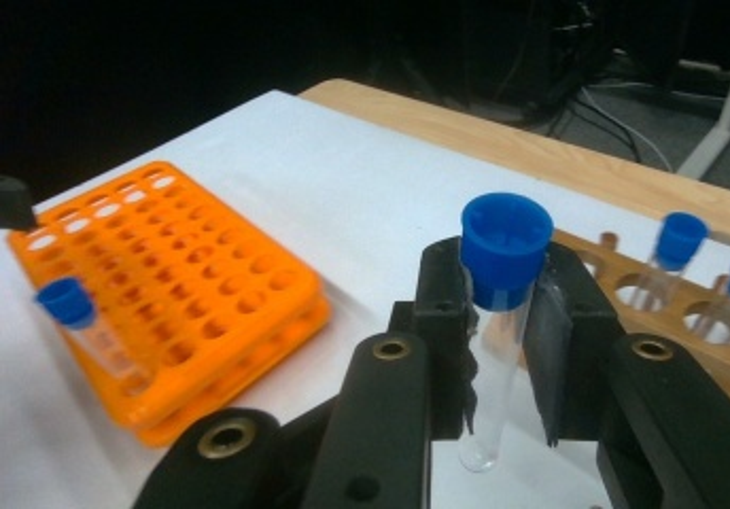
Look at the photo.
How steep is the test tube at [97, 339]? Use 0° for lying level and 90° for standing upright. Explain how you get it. Ends: upper [49, 284]; lower [143, 390]
Axis, lower to upper (right, down, forward): [-0.13, -0.73, -0.67]
Up: [-0.21, -0.72, -0.66]
Result: 85°
